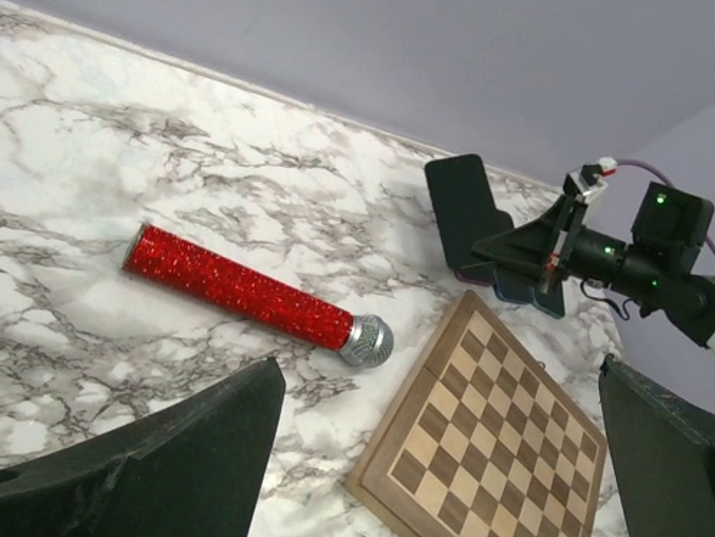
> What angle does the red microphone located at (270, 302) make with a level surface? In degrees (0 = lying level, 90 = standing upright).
3°
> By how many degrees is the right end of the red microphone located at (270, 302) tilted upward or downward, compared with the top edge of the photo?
downward by 23°
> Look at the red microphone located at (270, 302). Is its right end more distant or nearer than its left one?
more distant
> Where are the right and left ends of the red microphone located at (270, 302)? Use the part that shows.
(390, 352) and (132, 244)
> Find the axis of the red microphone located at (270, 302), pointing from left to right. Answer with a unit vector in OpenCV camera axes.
x=0.84, y=0.42, z=0.34
